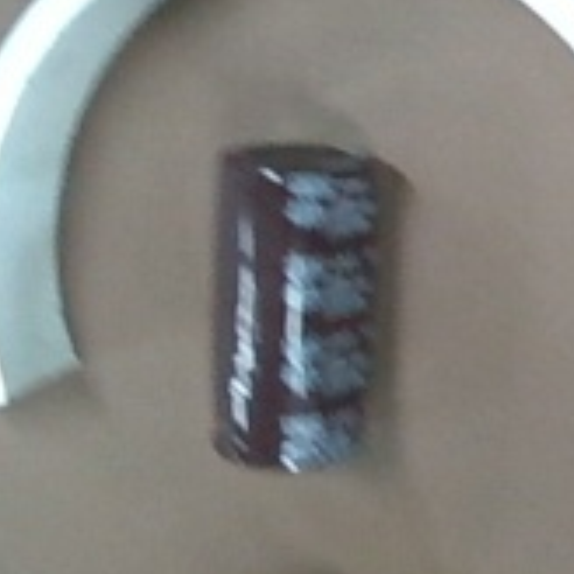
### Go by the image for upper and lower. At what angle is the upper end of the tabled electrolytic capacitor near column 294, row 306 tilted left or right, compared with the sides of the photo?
3 degrees right

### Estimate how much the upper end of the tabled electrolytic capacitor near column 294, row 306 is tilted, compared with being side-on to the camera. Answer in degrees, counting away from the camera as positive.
-18

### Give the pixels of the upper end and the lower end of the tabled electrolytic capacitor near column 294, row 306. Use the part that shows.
column 302, row 144 and column 287, row 471

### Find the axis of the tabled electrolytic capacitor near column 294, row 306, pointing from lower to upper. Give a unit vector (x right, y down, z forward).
x=0.03, y=-0.95, z=-0.30

